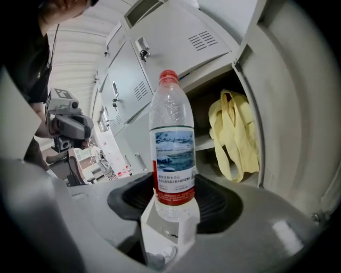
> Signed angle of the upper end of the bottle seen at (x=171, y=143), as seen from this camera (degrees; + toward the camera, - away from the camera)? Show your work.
Ends: upper (x=168, y=70); lower (x=176, y=221)
Axis, lower to upper (right, down, forward): x=-0.05, y=-0.99, z=0.14
Result: -7
